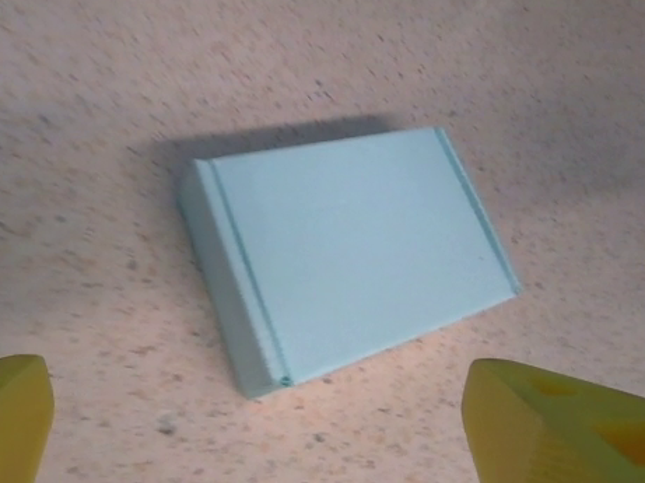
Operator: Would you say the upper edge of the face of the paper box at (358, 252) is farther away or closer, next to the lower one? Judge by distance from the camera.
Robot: farther away
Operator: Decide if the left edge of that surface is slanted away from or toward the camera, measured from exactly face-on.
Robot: toward
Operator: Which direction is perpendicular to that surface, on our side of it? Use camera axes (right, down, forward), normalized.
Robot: (0.48, -0.34, -0.81)
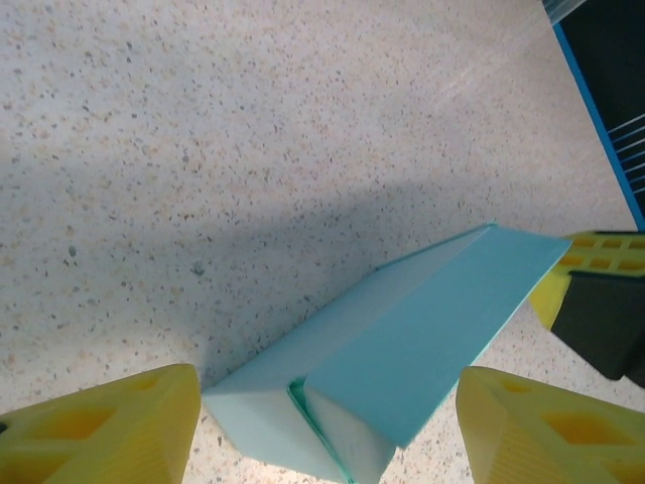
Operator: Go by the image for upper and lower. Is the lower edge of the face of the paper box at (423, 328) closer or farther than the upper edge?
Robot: closer
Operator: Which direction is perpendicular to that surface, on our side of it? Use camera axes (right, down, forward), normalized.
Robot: (-0.11, -0.91, -0.41)
